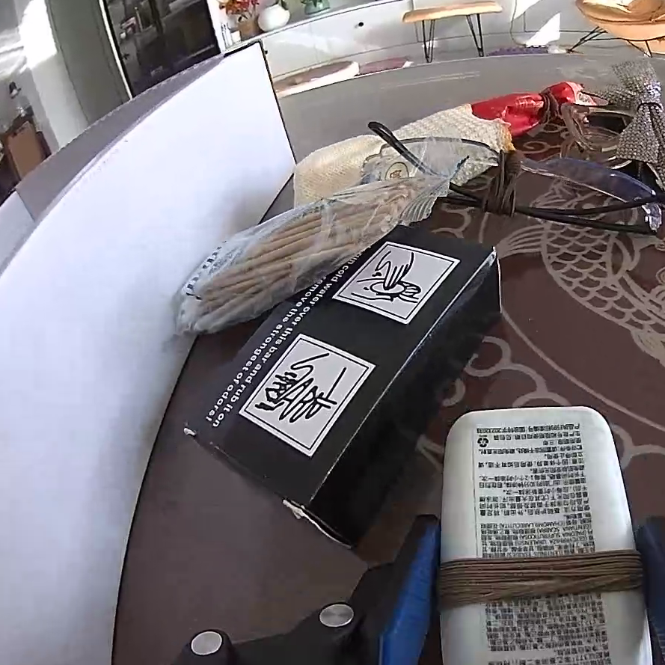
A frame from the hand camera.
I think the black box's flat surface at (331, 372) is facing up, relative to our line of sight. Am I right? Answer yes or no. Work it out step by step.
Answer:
Normal (right, down, forward): x=-0.32, y=-0.64, z=-0.69
Result: yes
